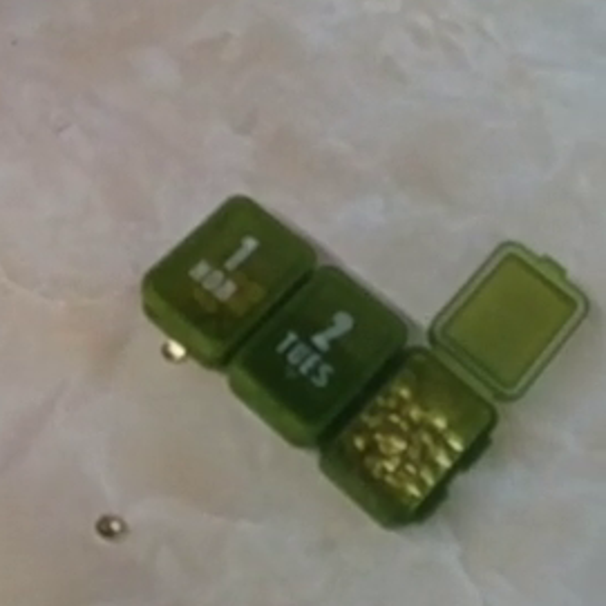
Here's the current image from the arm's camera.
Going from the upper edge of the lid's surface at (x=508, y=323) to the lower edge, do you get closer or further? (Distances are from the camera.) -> closer
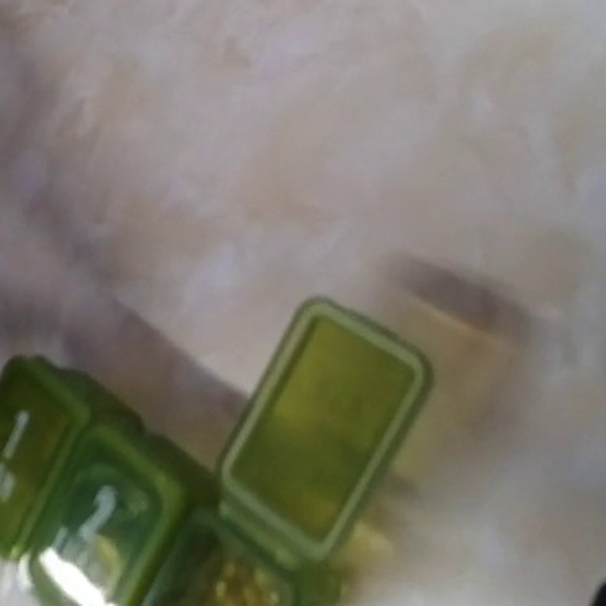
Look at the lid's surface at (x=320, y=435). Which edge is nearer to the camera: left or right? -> the right edge
